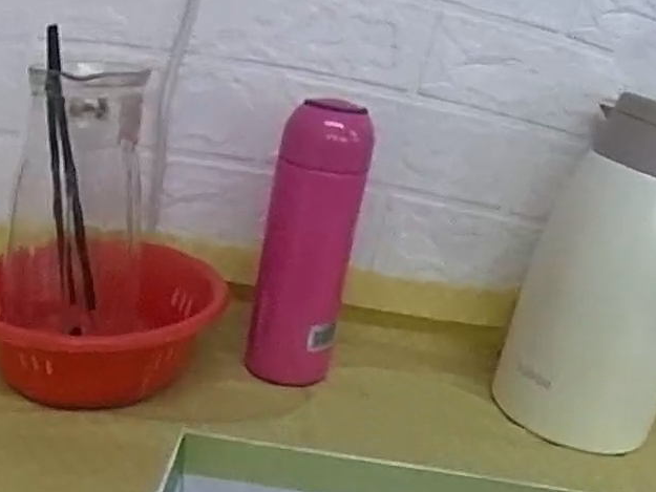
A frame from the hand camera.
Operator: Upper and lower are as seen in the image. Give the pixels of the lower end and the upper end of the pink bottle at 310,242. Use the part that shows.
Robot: 282,386 and 343,100
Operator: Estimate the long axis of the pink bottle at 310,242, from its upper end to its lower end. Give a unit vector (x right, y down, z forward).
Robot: x=-0.19, y=0.94, z=0.26
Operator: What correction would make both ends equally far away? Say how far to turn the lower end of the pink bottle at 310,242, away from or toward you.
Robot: Turn it 16° toward me
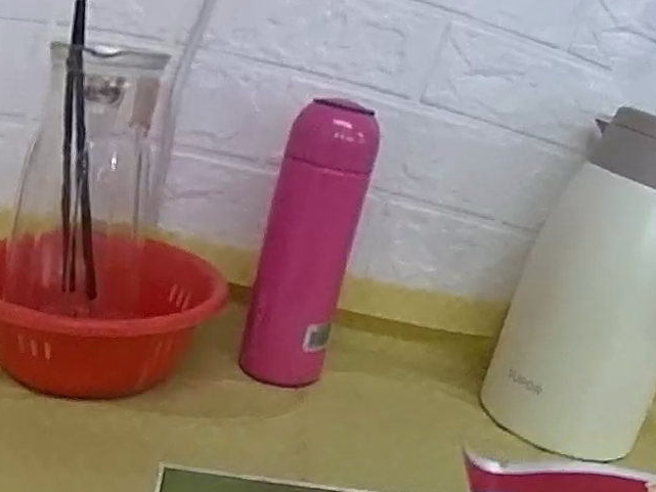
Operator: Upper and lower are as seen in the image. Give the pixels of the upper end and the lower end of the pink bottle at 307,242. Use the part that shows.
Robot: 345,100 and 278,386
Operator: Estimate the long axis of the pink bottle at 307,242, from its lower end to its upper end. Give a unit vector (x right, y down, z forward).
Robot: x=0.21, y=-0.95, z=-0.21
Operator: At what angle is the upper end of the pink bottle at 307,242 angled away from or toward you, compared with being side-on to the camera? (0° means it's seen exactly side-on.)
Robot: 13° toward me
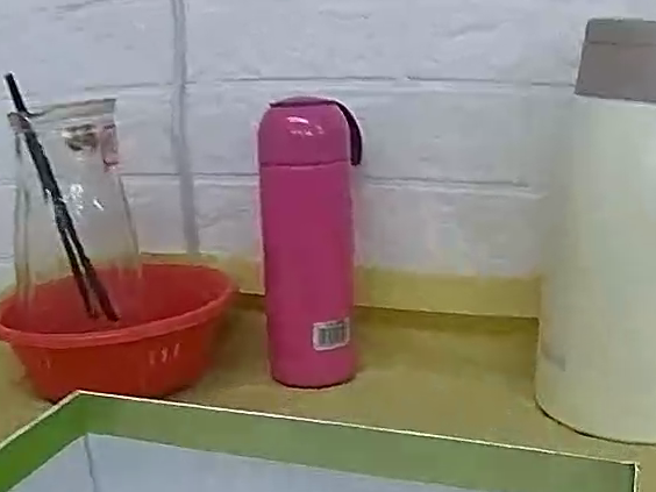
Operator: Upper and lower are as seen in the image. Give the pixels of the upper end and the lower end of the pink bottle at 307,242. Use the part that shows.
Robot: 305,98 and 310,387
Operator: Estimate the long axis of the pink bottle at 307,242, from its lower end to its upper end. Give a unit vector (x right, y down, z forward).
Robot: x=-0.01, y=-0.98, z=-0.18
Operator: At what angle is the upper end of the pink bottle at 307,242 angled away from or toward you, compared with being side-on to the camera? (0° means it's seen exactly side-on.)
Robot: 10° toward me
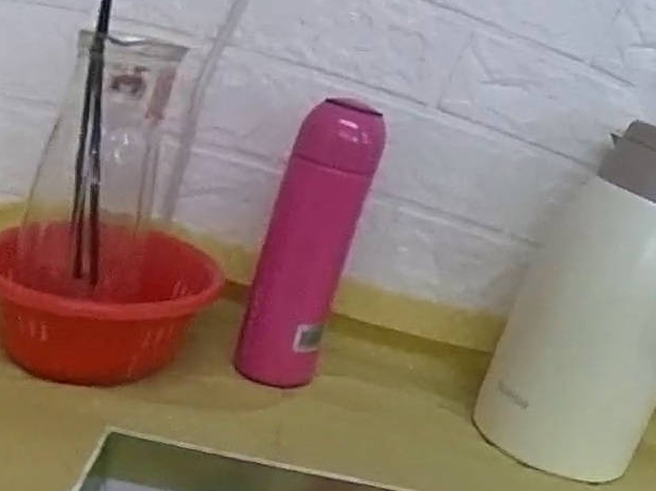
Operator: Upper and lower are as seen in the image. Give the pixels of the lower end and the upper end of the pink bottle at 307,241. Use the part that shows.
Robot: 267,384 and 358,102
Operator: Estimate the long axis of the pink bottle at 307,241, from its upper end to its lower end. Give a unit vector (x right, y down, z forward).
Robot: x=-0.28, y=0.94, z=0.20
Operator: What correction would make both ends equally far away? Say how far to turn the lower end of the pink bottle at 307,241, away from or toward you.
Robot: Turn it 12° toward me
